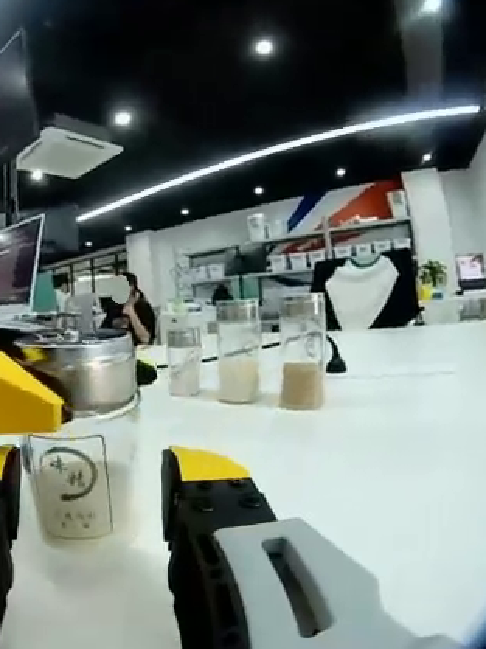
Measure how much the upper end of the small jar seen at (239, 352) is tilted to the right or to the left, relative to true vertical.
0°
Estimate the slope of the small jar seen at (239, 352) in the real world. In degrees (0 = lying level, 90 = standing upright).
90°
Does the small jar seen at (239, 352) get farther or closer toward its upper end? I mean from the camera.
closer
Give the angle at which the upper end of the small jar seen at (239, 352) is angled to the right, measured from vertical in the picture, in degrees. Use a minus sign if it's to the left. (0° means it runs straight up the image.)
-1
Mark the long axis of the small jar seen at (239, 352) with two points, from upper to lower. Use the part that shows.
(236, 300) and (239, 403)
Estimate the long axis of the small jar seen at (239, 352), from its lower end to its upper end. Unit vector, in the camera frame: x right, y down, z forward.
x=-0.06, y=-1.00, z=-0.07
